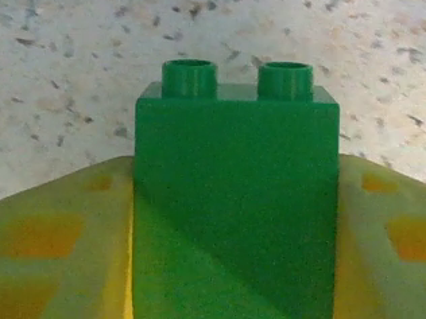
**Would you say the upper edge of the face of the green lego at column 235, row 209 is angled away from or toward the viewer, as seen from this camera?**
Toward.

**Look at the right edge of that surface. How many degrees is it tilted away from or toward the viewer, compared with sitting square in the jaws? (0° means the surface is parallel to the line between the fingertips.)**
2° away.

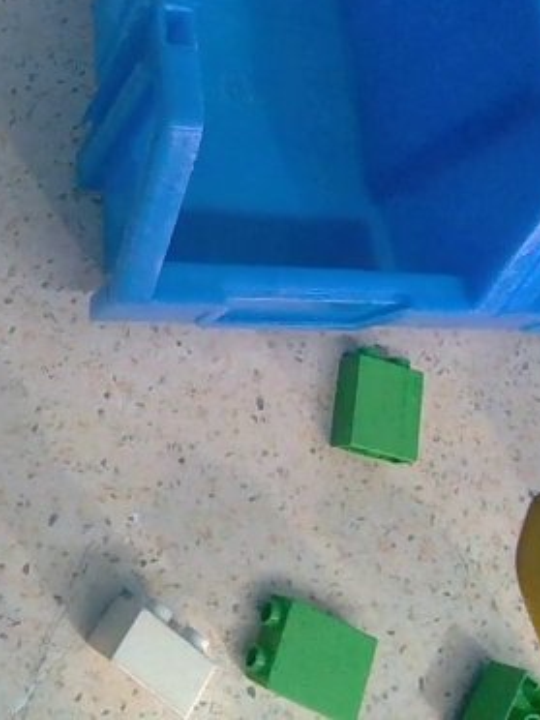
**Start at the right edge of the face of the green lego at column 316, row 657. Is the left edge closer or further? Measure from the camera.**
Closer.

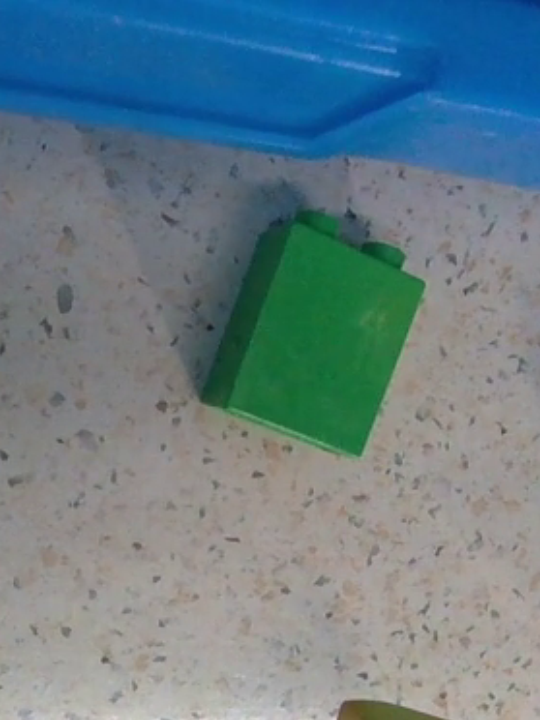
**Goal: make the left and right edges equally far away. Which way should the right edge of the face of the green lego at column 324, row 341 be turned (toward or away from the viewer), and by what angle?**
Turn it 27° toward the viewer.

